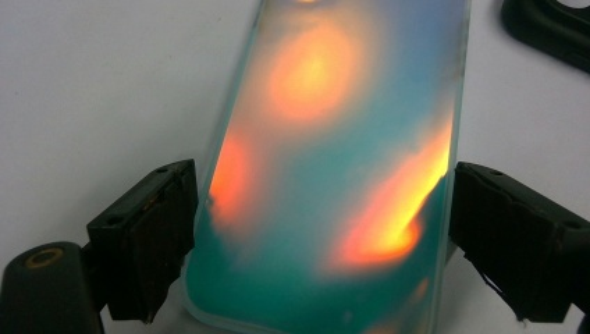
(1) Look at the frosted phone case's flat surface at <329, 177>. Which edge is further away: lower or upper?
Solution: upper
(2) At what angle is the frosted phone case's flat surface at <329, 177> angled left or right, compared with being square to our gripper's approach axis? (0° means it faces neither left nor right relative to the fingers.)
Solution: left by 1°
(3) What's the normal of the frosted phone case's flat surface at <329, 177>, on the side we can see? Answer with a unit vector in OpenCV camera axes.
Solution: x=-0.01, y=-0.26, z=-0.96
